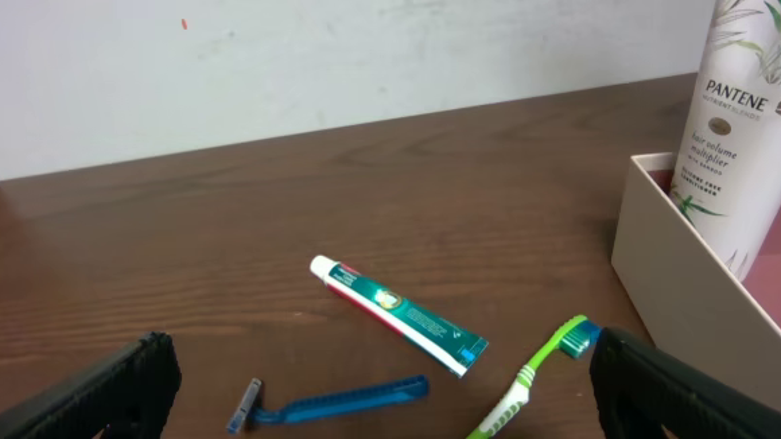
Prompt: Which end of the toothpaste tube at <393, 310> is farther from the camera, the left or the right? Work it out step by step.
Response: Ends: right <478, 362>; left <313, 260>
Axis, left to right (right, down, forward): [0.78, 0.37, -0.51]
Result: left

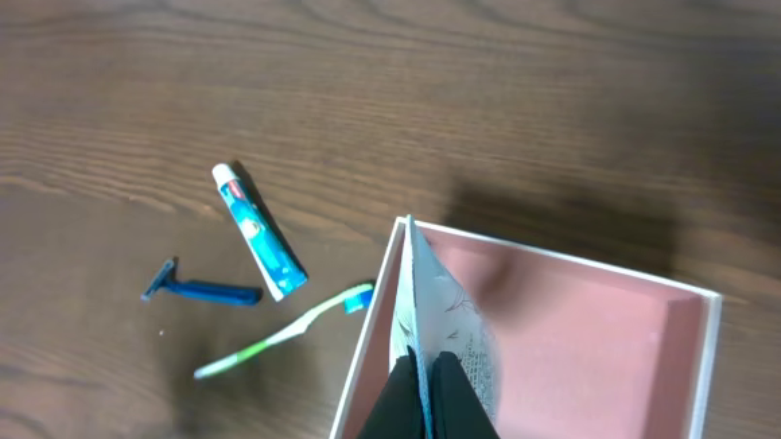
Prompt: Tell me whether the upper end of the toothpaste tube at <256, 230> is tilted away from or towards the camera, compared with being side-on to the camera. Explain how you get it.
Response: Ends: upper <217, 164>; lower <293, 292>
Axis, lower to upper (right, down, forward): [-0.54, -0.79, 0.29]
Result: away

